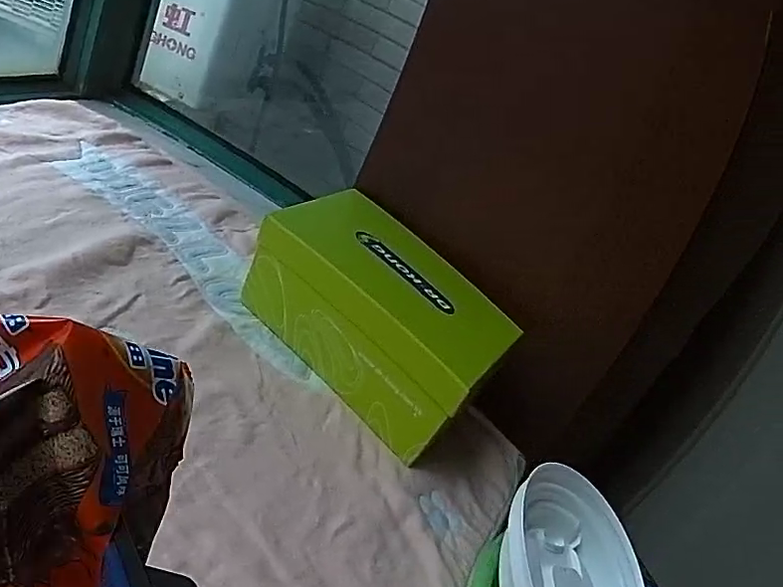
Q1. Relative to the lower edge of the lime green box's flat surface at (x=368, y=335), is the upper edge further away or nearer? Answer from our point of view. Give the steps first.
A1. Normal (right, down, forward): [-0.48, 0.25, -0.84]
Result: Nearer.

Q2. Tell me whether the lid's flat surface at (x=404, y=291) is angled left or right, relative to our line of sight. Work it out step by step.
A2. Normal (right, down, forward): [0.44, -0.76, -0.49]
Result: Right.

